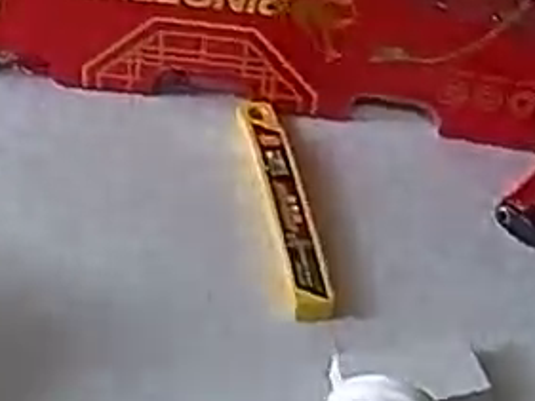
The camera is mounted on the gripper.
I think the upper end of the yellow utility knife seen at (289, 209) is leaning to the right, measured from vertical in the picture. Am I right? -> No.
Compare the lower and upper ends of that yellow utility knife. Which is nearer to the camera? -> Lower.
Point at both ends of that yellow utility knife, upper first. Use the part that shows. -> (253, 98) and (320, 322)
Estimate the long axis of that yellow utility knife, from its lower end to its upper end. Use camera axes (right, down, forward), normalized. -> x=-0.21, y=-0.69, z=0.69
